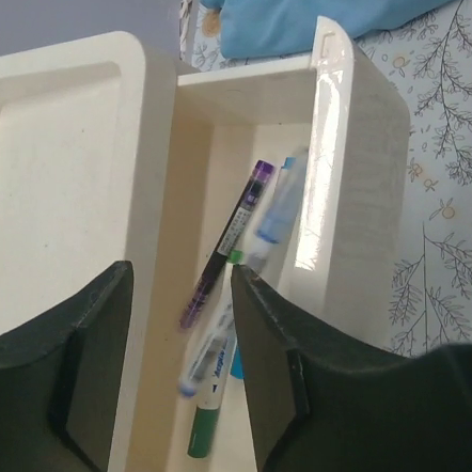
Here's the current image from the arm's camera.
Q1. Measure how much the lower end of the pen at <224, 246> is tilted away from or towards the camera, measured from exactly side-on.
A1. 16 deg away from the camera

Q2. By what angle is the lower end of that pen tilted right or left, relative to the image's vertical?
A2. 27 deg left

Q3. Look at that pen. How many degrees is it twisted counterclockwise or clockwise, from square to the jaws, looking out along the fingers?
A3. 29 deg clockwise

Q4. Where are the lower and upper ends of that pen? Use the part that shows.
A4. <182, 330> and <266, 162>

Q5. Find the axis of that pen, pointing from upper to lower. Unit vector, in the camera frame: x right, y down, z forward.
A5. [-0.44, 0.87, 0.22]

